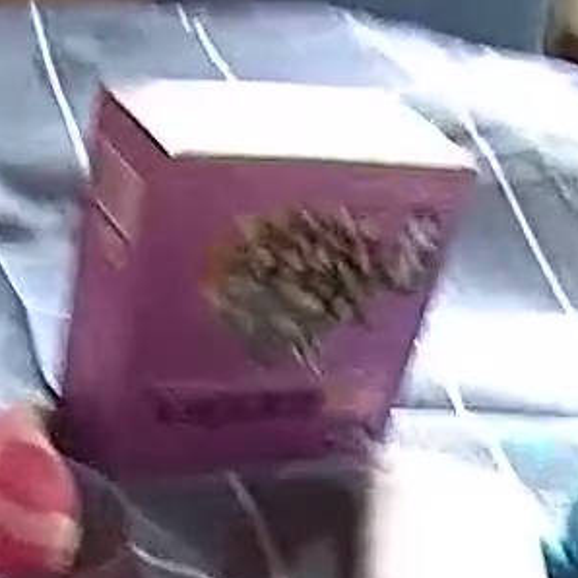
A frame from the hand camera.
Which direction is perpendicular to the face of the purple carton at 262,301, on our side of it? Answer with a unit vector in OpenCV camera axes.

x=0.39, y=0.47, z=-0.79

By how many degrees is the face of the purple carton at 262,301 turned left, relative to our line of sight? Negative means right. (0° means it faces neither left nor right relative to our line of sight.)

-25

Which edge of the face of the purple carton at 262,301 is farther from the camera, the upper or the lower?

the lower edge

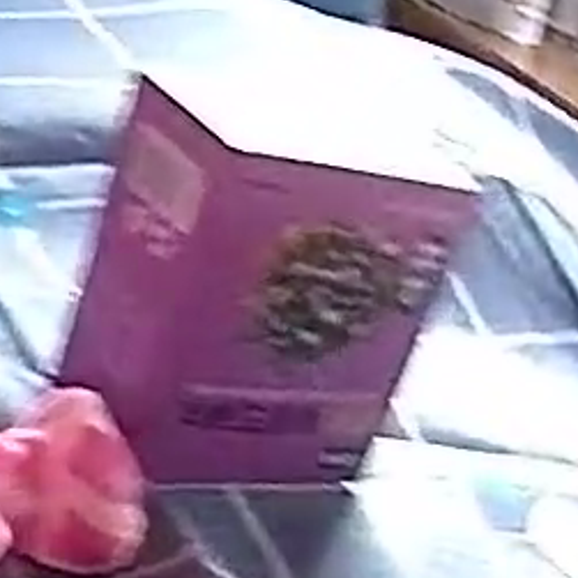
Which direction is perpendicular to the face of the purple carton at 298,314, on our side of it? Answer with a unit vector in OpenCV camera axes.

x=0.51, y=0.51, z=-0.69

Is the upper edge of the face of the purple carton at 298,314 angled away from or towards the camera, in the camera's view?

towards the camera

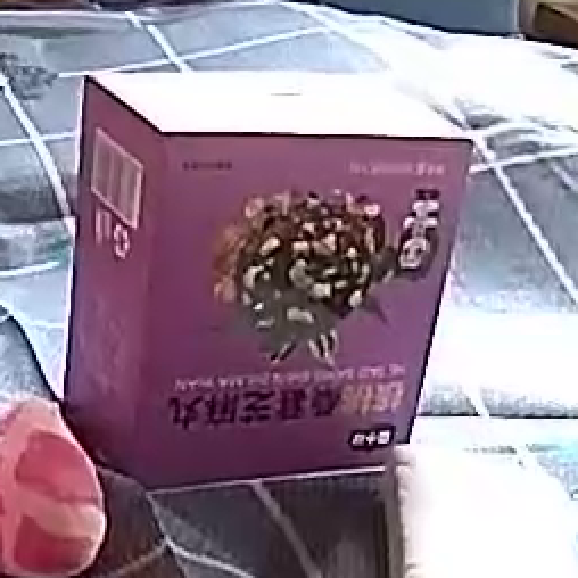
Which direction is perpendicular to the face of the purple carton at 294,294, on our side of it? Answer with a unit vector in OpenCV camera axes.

x=0.45, y=0.41, z=-0.79

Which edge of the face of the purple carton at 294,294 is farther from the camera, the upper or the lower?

the lower edge

